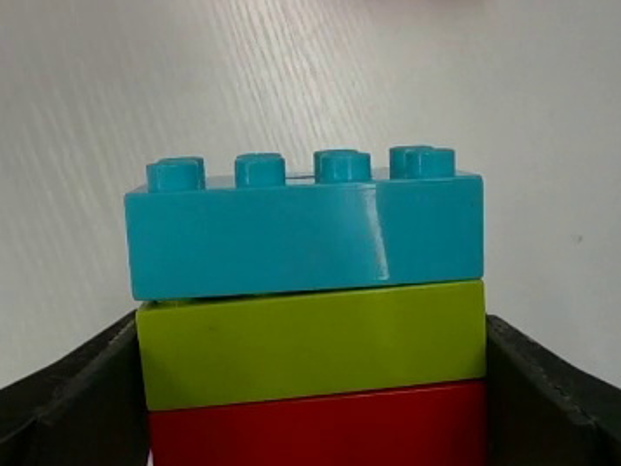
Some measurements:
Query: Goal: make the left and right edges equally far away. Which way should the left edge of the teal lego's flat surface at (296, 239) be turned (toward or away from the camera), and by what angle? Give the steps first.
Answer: Normal (right, down, forward): [0.08, 0.12, -0.99]
Result: Turn it 3° away from the camera.
